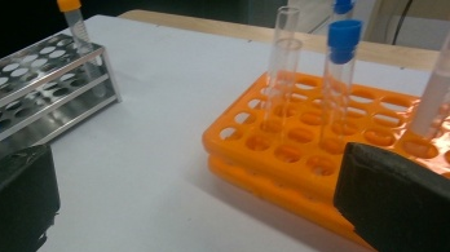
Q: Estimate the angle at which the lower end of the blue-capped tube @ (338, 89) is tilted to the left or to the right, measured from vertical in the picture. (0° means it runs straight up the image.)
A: 3 deg to the left.
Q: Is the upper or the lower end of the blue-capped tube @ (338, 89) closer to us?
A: The upper end.
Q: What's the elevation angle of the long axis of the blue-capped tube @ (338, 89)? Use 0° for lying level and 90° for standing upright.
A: 76 deg.
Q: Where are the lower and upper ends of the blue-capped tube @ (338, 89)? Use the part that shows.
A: (334, 153) and (342, 20)
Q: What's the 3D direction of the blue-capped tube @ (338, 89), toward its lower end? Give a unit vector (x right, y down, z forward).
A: [0.24, 0.67, 0.70]
